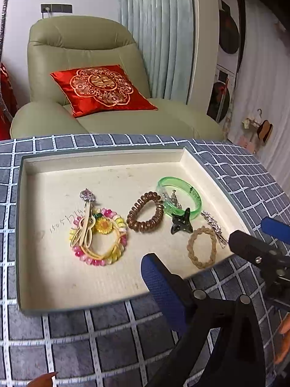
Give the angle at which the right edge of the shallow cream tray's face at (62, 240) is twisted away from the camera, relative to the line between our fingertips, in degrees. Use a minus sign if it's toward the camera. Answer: -3
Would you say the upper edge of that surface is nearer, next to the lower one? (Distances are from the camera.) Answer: no
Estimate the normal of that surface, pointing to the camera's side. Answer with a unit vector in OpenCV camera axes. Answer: [0.27, -0.71, -0.64]
